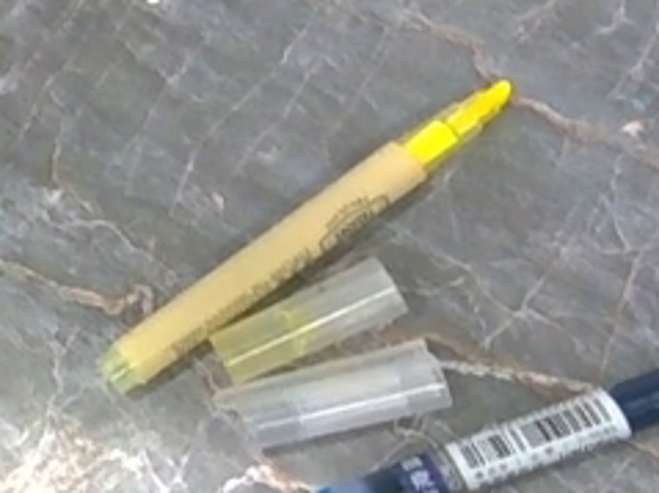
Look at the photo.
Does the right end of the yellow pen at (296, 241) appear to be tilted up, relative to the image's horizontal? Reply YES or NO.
YES

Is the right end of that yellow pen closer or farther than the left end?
farther

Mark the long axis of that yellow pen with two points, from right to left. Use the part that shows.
(510, 85) and (106, 380)

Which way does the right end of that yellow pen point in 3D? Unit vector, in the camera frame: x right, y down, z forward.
x=0.76, y=-0.62, z=0.18

